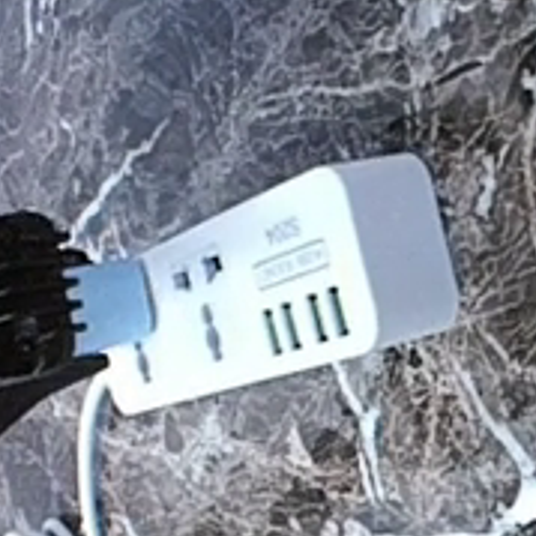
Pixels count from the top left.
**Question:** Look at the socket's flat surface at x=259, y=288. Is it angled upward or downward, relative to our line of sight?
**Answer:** down

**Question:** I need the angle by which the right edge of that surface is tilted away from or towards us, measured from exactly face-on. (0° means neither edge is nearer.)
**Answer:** towards by 55°

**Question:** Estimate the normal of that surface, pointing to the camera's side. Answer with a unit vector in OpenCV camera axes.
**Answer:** [-0.80, 0.16, -0.58]

